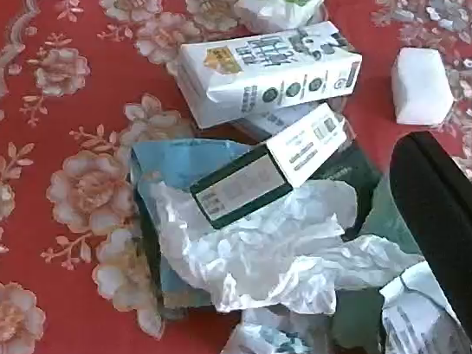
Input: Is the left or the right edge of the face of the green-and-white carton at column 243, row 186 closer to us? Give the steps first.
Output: Normal (right, down, forward): x=-0.40, y=0.30, z=-0.87
Result: The right edge
